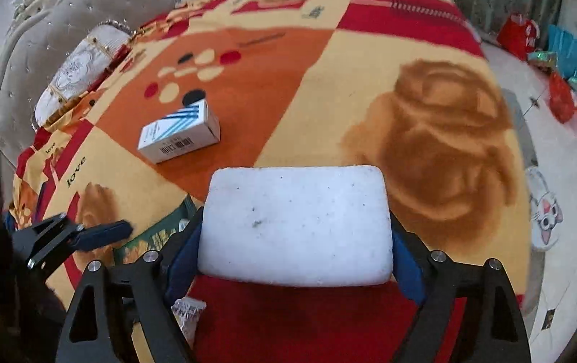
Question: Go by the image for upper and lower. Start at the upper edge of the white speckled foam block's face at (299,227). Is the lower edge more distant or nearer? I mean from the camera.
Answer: nearer

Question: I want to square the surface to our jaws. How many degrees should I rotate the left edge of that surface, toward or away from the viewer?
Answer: turn it toward the viewer by 9 degrees

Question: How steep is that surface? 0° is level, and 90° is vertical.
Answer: 3 degrees

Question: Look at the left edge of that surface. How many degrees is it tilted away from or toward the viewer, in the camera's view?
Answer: away from the viewer by 6 degrees

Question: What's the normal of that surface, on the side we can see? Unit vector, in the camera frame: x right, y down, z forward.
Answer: x=-0.15, y=-0.44, z=-0.89

